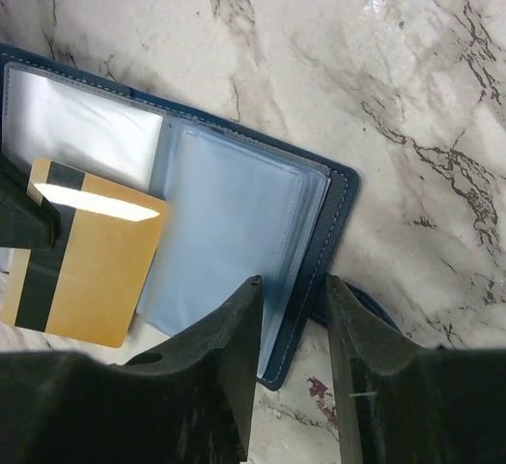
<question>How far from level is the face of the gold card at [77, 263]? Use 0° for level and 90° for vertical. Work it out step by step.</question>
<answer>Normal (right, down, forward): x=-0.02, y=0.34, z=-0.94
Up: x=-0.48, y=0.19, z=-0.86
Result: 28 deg</answer>
